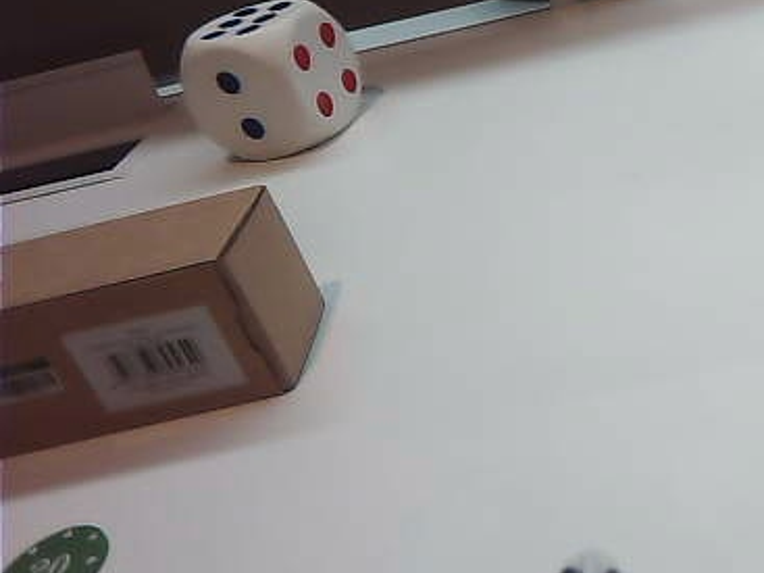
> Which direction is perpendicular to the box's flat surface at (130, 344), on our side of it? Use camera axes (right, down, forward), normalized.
x=-0.19, y=0.52, z=-0.83
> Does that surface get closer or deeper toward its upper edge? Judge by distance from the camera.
Closer.
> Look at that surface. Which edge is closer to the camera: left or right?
Right.
